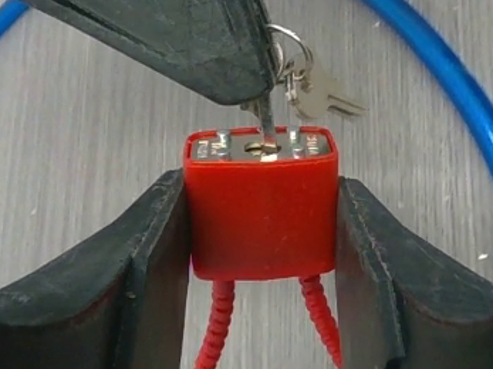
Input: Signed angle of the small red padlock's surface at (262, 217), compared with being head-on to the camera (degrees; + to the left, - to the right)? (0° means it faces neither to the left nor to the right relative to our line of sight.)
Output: -3
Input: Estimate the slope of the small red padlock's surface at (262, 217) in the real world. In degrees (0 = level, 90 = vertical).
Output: 47°
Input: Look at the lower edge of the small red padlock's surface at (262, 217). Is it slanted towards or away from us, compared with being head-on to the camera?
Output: away from us
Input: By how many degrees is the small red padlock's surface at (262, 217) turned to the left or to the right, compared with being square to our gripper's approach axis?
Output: to the right by 3°
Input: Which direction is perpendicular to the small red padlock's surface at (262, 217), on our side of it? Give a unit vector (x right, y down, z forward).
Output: (0.02, 0.43, -0.90)
